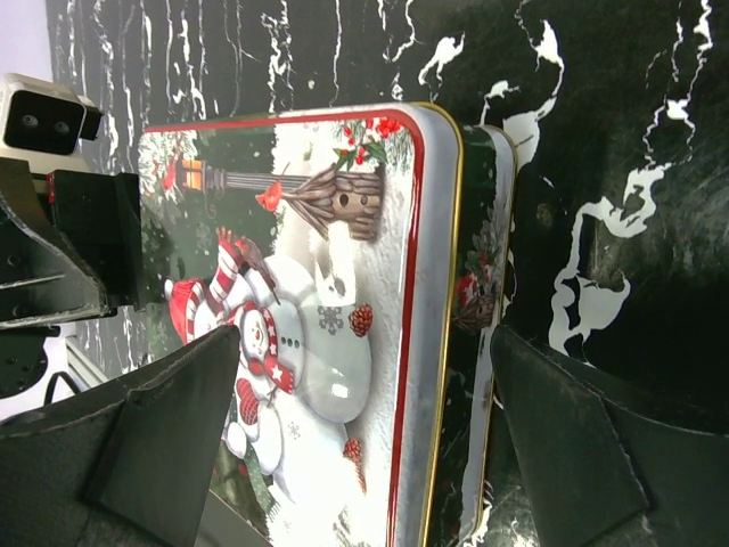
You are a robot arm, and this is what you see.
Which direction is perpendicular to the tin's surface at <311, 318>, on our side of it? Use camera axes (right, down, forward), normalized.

(-0.68, 0.11, -0.73)

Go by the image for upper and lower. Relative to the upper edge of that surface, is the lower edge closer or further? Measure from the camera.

Further

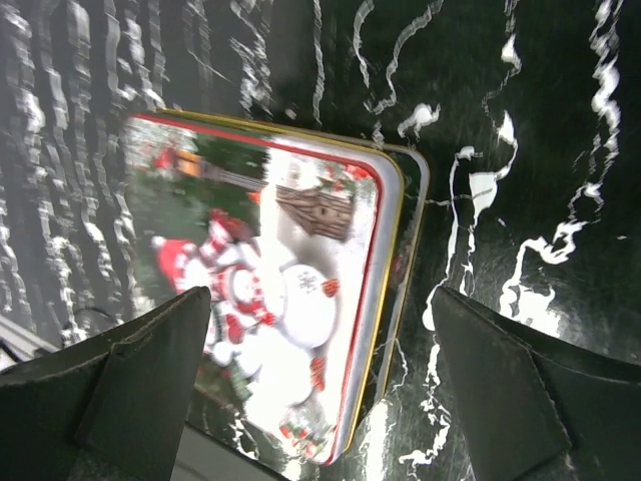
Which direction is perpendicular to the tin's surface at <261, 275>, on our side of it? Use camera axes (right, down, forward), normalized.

(-0.52, 0.23, -0.83)

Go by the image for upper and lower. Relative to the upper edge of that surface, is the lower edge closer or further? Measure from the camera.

Further

